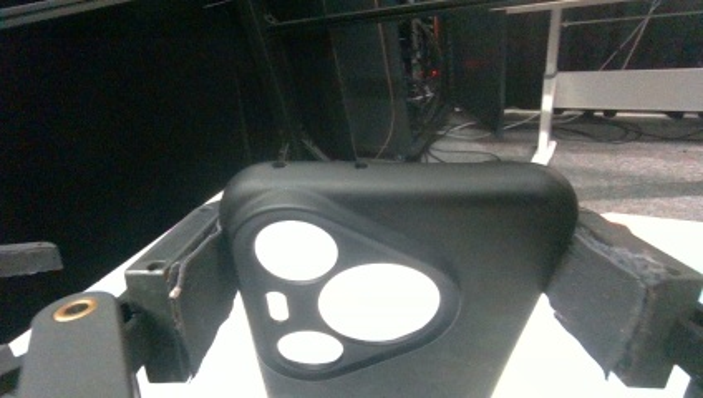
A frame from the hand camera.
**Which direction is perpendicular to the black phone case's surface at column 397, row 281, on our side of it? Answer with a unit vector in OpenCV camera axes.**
[-0.01, 0.45, -0.89]

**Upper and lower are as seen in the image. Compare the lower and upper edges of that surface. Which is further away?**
Lower

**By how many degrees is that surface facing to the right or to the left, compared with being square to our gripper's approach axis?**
Left by 1 degree

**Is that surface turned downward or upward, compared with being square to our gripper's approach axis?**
Down

